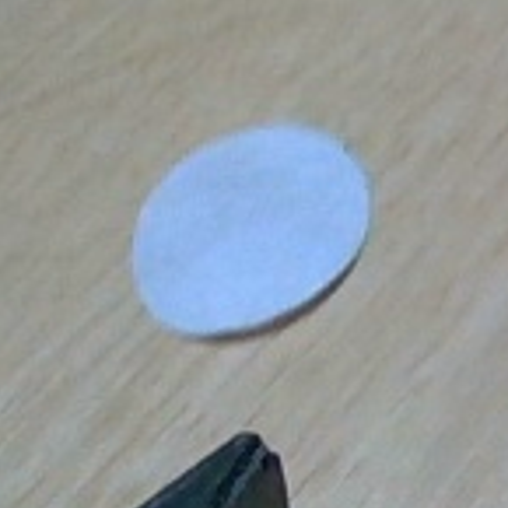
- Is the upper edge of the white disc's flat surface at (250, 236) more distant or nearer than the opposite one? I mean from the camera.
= More distant.
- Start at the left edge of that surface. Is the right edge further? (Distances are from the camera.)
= No.
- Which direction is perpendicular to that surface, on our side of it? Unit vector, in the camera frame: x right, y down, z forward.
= (-0.41, -0.50, -0.76)
